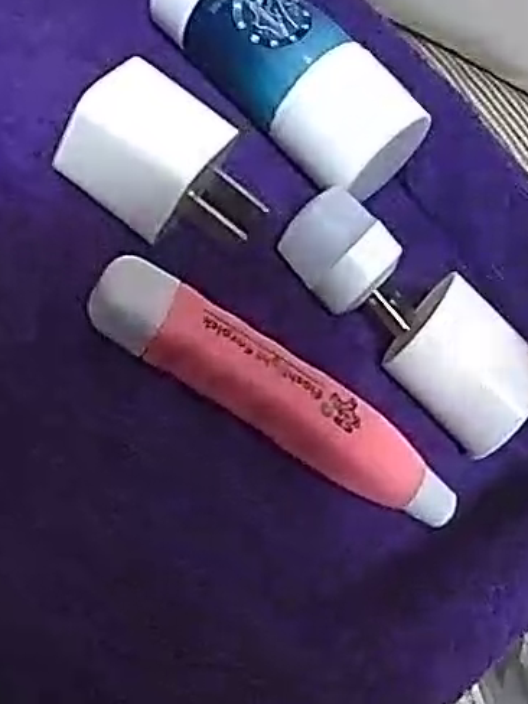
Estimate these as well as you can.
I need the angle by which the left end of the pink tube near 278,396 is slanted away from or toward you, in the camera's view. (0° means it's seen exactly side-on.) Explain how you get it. Ends: left 100,280; right 448,522
Axis, right to left (right, down, forward): [-0.82, -0.53, -0.21]
Result: Toward me by 15°
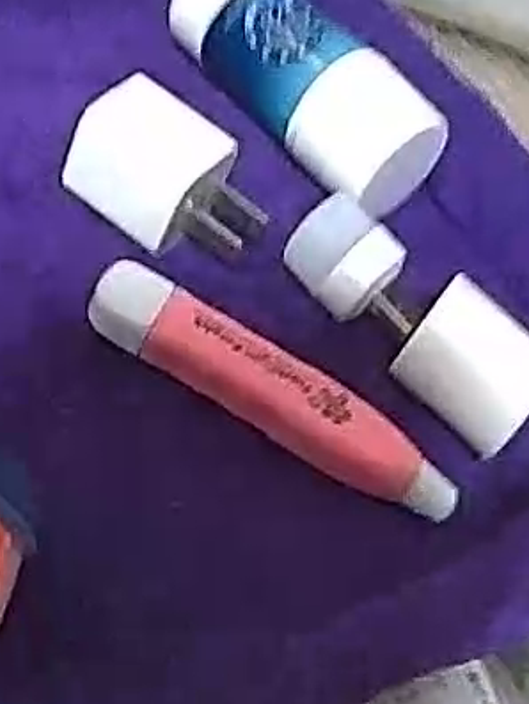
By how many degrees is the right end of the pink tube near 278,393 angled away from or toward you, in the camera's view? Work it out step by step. Ends: right 453,508; left 97,286
Axis, left to right (right, down, forward): [0.86, 0.50, 0.08]
Result: Away from me by 6°
